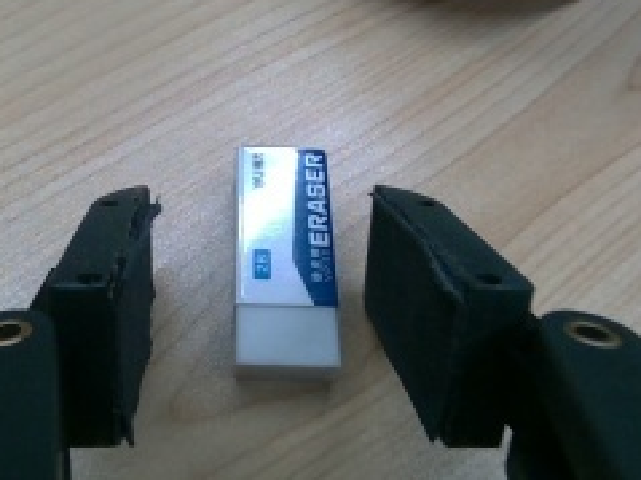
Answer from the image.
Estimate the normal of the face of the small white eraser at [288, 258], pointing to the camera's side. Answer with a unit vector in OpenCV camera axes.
[0.16, -0.43, -0.89]
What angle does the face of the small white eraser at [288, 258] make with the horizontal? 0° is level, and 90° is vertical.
2 degrees
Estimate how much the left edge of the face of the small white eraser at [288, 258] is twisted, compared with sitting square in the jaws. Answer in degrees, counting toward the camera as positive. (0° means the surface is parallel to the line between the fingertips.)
-1
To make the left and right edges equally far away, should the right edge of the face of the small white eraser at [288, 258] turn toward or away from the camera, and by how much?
Turn it toward the camera by 7 degrees
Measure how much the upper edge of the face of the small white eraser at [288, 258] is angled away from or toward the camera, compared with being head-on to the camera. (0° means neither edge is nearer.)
Away from the camera by 24 degrees
